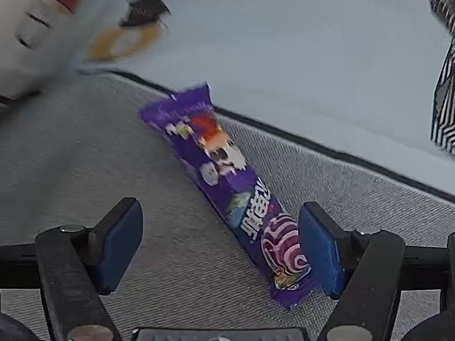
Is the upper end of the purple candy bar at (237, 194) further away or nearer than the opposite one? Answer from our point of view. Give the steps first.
Ends: upper (166, 91); lower (309, 295)
Axis, lower to upper (right, down, forward): [-0.55, -0.78, 0.30]
Result: Further away.
